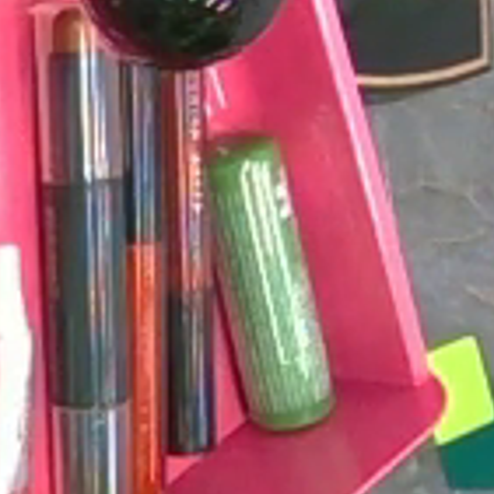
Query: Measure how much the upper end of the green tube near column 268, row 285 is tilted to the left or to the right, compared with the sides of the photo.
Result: 12 degrees left
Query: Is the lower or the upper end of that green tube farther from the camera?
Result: lower
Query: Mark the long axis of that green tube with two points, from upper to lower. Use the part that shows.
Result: column 237, row 140 and column 298, row 429
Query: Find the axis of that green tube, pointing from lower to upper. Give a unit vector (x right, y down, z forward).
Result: [-0.21, -0.92, -0.34]
